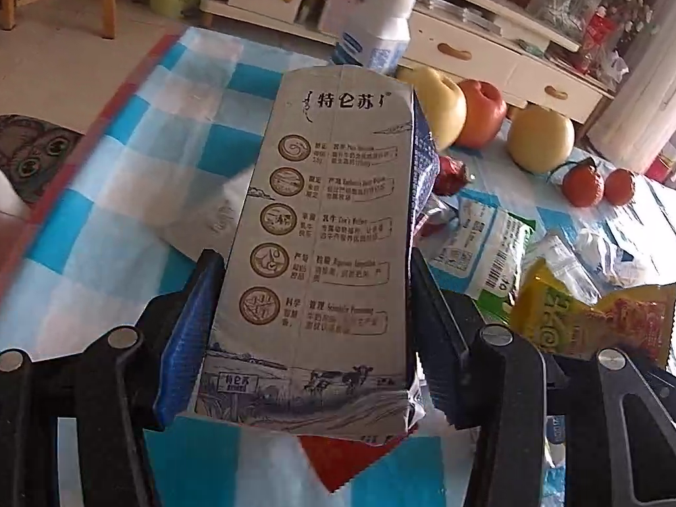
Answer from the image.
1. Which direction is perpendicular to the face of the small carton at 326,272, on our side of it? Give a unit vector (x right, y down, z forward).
(-0.01, -0.40, -0.91)
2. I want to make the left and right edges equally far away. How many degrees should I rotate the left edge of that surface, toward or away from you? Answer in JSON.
{"turn": "toward", "degrees": 2}
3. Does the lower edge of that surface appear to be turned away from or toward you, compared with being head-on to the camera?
toward
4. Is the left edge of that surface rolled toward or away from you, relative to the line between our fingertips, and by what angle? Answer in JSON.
{"direction": "away", "degrees": 4}
